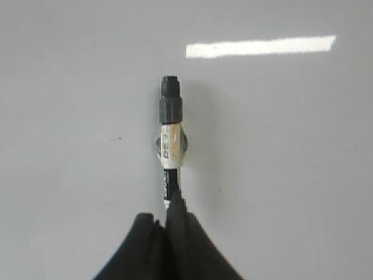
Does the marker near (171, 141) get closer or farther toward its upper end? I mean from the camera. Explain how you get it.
Ends: upper (170, 76); lower (172, 207)
Axis, lower to upper (right, down, forward): [-0.01, -0.97, -0.24]
Result: Closer.
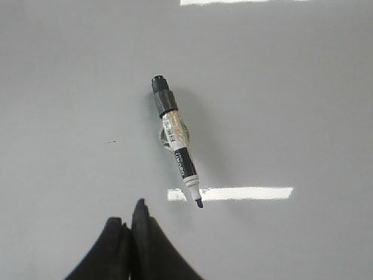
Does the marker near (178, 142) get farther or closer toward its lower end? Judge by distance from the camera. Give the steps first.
Ends: lower (200, 207); upper (156, 75)
Axis, upper to lower (right, down, forward): [0.31, 0.92, -0.24]
Result: Closer.
